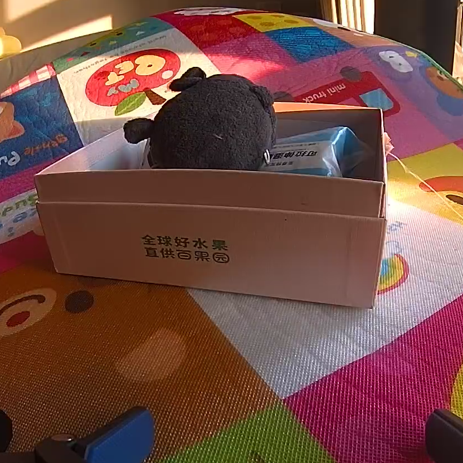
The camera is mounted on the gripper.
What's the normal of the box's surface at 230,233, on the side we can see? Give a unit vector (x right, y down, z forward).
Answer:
(-0.30, 0.42, -0.86)
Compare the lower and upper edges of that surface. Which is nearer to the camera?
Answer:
The upper edge.
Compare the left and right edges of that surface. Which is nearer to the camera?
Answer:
The right edge.
